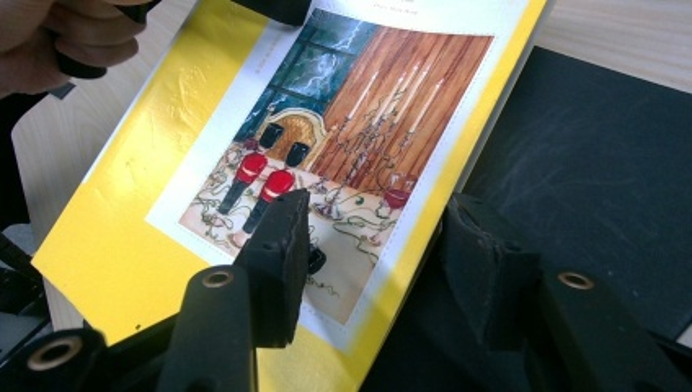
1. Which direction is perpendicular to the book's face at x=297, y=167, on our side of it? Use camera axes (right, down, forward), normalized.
[-0.32, -0.33, -0.89]
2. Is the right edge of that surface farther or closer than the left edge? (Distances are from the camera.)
Closer.
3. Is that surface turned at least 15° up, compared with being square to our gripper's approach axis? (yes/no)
Yes.
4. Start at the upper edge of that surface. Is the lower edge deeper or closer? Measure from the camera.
Closer.
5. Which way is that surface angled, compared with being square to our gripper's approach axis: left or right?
Left.
